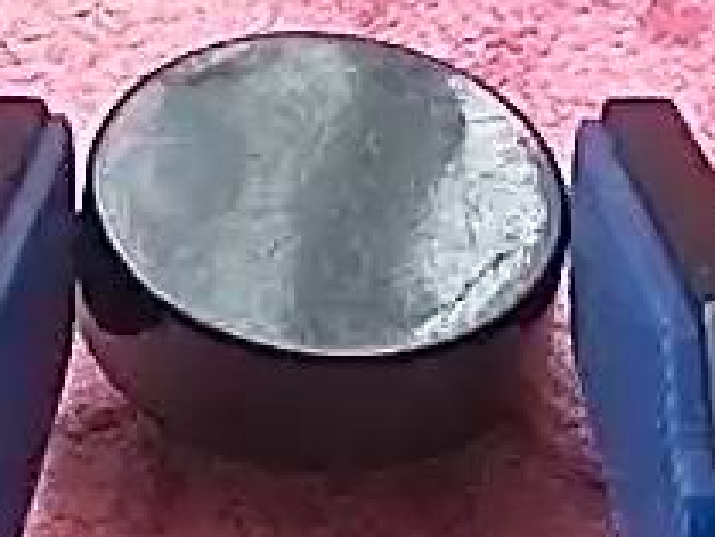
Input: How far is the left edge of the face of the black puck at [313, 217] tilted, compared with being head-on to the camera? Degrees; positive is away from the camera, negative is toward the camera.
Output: -4
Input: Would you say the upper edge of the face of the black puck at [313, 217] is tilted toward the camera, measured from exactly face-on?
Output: No.
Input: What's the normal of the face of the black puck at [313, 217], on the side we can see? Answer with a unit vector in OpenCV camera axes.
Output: x=0.08, y=-0.48, z=-0.87
